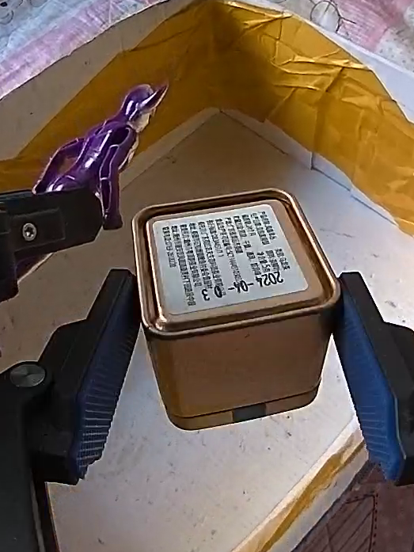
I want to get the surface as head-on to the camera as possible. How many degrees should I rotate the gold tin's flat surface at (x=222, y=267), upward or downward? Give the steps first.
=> Normal (right, down, forward): [-0.05, -0.67, -0.74]
Result: turn it down by 43°
